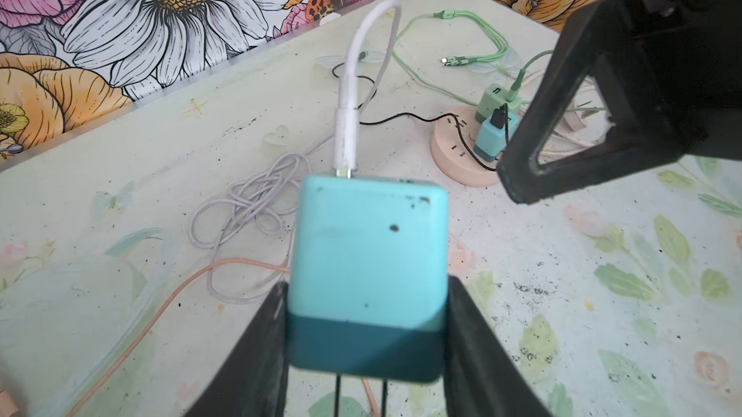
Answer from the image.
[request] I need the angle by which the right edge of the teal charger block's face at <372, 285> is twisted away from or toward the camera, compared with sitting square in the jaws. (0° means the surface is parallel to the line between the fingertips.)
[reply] Toward the camera by 4°
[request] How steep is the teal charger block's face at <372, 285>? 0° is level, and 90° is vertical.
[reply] 37°
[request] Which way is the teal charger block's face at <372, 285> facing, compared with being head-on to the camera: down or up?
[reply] Down
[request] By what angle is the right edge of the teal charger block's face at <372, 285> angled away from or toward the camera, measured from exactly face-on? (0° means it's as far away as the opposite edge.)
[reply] Toward the camera by 2°
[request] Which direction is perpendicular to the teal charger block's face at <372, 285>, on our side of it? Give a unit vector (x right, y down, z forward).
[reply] [-0.04, 0.14, -0.99]
